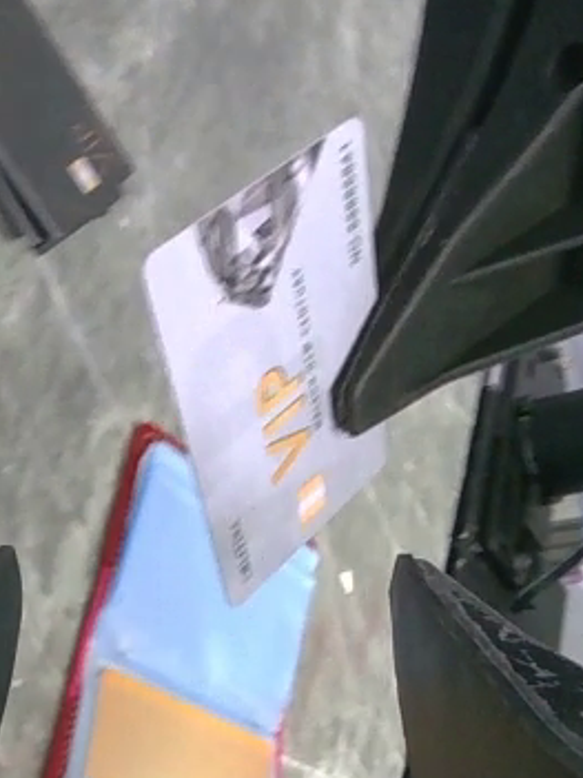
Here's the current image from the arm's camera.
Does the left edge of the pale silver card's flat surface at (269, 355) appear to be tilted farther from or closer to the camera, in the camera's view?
closer to the camera
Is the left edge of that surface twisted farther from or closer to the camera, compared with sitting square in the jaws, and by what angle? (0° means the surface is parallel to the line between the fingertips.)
closer to the camera by 48 degrees
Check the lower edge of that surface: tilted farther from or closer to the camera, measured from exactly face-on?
farther from the camera
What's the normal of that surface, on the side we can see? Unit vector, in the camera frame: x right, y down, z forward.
(0.77, 0.33, -0.55)
